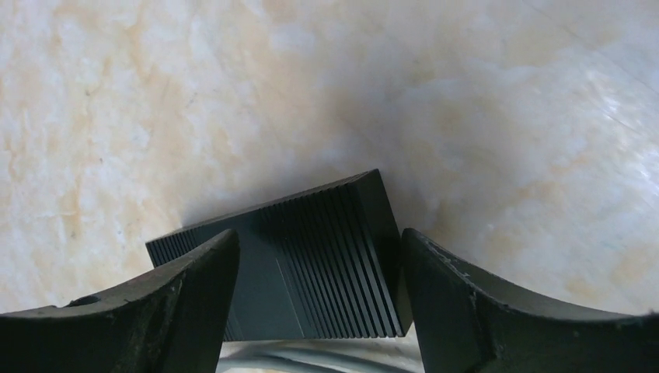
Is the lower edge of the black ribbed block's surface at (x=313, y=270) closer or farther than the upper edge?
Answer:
Farther.
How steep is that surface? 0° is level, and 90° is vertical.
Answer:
1°.
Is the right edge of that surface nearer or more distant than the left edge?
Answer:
Nearer.
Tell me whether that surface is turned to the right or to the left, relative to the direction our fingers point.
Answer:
Left.
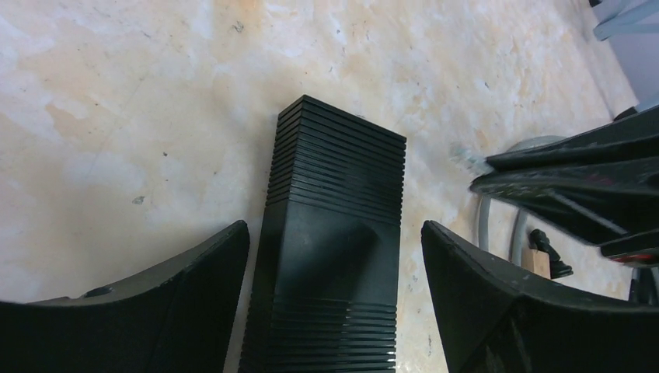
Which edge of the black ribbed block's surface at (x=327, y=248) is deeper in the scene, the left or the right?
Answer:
Right.
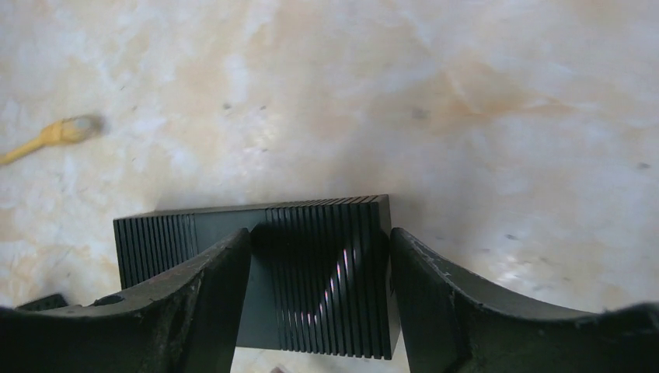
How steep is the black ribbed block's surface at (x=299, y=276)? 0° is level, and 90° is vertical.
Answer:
1°.
